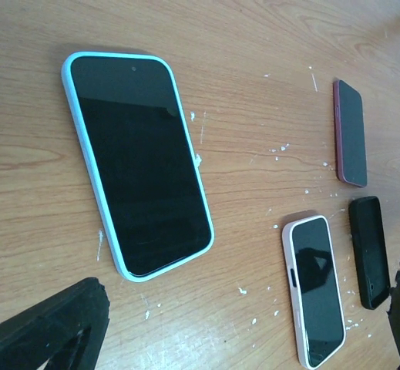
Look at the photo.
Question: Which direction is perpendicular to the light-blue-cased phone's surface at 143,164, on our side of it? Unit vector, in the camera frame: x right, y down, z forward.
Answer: [0.57, -0.09, -0.82]

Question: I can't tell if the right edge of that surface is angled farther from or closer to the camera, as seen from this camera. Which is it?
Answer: farther from the camera

